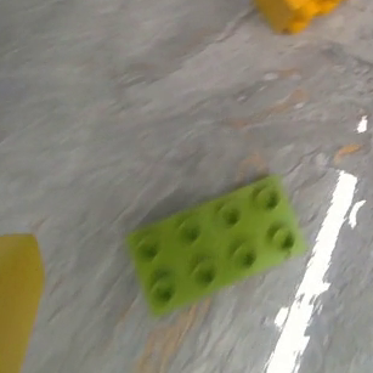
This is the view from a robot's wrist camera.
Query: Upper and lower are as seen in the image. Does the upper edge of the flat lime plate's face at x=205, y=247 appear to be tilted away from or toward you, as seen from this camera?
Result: toward
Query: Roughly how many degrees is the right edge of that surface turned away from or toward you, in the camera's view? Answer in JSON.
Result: {"direction": "away", "degrees": 4}
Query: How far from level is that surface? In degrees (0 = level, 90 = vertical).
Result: 4 deg
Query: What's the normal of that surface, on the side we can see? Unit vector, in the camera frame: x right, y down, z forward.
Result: [0.03, 0.08, -1.00]
